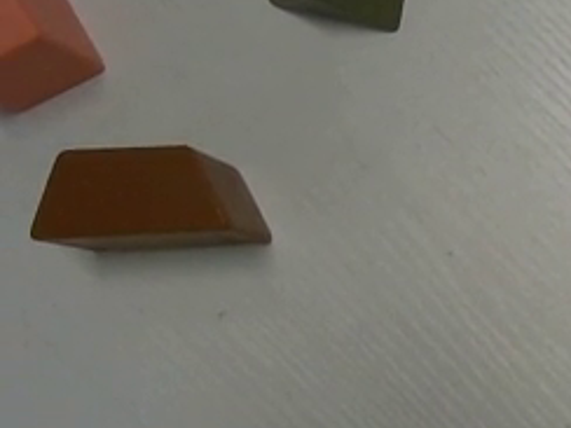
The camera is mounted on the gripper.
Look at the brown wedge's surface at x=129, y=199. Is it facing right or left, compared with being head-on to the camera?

left

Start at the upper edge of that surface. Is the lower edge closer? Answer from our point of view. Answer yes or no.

yes

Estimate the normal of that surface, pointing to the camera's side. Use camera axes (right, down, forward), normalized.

x=-0.36, y=-0.13, z=-0.92

